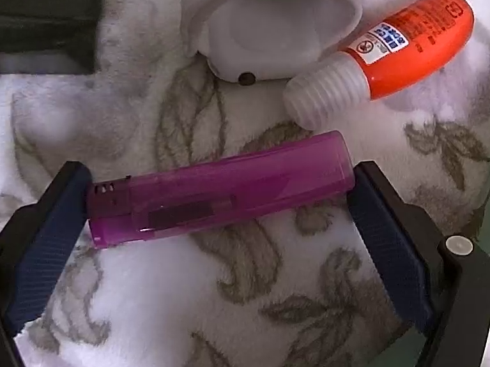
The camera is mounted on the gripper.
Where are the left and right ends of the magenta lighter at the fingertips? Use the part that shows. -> <88, 220> and <349, 156>
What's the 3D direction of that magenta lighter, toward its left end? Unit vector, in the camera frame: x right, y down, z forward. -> x=-0.97, y=0.25, z=-0.06
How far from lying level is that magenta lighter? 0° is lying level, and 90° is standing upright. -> 2 degrees.
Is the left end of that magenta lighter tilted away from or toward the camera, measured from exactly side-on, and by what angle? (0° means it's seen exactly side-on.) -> 0 degrees.
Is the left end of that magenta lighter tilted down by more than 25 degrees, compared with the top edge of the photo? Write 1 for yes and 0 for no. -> 0
